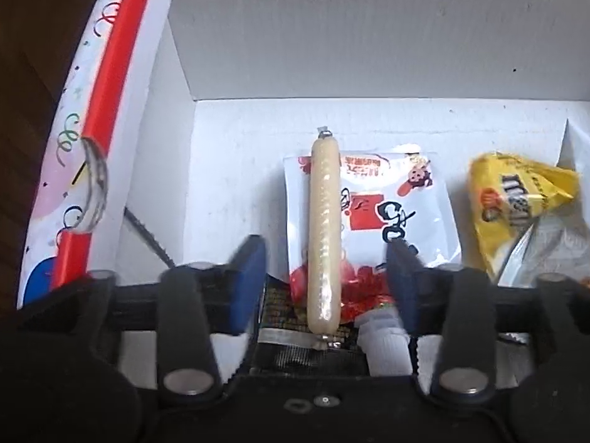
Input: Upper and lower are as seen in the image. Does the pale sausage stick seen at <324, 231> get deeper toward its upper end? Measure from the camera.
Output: yep
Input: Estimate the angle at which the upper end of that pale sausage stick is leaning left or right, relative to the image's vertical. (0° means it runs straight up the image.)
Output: 0 deg
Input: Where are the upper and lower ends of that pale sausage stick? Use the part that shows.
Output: <325, 127> and <324, 334>
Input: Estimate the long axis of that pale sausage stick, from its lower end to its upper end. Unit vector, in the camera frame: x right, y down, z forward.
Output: (0.03, -0.96, 0.28)
